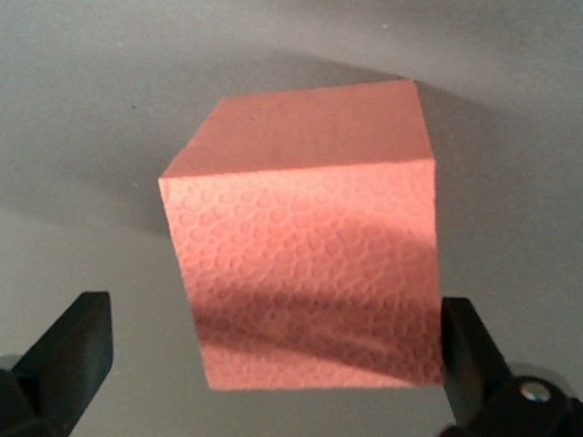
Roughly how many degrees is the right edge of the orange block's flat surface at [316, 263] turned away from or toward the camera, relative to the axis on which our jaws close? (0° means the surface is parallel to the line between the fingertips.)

toward the camera by 6°

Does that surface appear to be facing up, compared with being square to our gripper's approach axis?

no

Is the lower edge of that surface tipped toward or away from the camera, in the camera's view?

away from the camera

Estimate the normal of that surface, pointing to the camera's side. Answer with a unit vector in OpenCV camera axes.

[-0.14, 0.49, -0.86]

